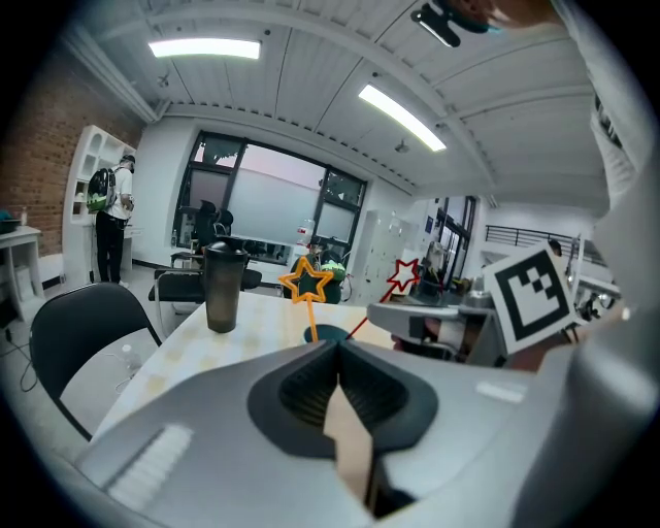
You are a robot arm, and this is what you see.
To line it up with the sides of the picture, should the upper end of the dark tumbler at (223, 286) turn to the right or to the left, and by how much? Turn it 2° to the left.
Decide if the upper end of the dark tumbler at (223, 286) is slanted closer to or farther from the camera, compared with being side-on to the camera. Closer to the camera.
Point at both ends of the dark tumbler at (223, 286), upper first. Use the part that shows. (226, 241) and (223, 332)
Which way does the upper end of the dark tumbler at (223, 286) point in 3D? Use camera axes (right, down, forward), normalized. [0.24, -0.95, -0.19]
